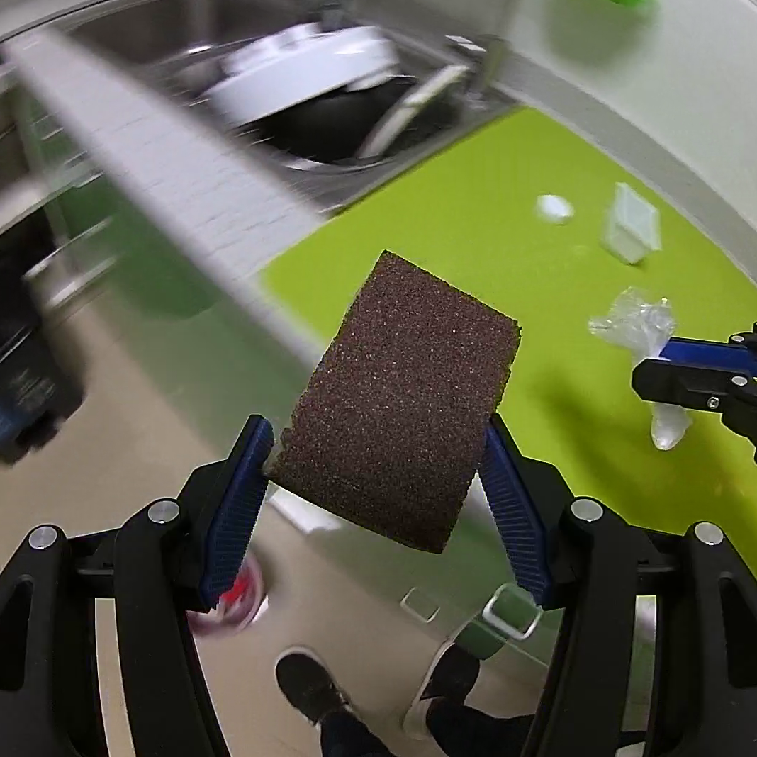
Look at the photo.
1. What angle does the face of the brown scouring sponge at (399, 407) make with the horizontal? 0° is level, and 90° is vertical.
7 degrees.
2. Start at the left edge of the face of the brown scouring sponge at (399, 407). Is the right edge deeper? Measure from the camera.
Yes.
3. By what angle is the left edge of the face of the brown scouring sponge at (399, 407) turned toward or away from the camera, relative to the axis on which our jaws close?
Toward by 11 degrees.
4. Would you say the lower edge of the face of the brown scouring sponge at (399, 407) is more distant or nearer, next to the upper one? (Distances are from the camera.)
Nearer.
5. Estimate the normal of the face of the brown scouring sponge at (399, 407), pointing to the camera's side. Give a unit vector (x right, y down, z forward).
[0.22, -0.32, -0.92]
